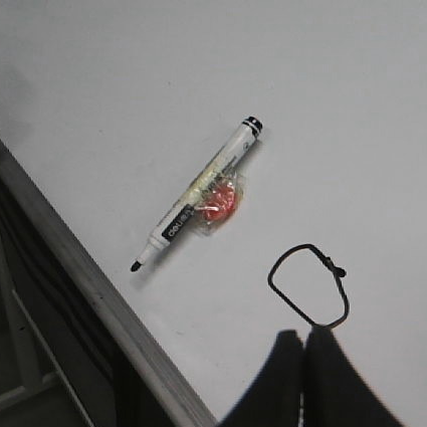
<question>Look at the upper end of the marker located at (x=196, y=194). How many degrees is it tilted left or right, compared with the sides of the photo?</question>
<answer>Right by 40 deg.</answer>
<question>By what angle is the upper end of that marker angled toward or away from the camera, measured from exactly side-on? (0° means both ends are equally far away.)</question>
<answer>Away from the camera by 7 deg.</answer>
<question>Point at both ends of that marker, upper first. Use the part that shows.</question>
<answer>(x=257, y=120) and (x=132, y=271)</answer>
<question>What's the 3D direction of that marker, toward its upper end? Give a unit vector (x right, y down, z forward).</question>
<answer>x=0.62, y=-0.78, z=0.11</answer>
